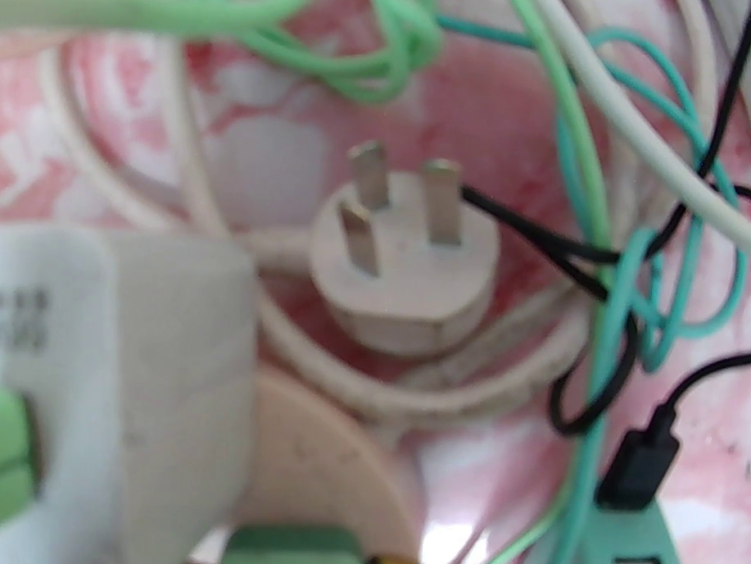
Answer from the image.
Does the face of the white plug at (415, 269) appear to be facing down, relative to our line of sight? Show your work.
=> Normal (right, down, forward): (-0.06, -0.40, -0.91)
Result: no
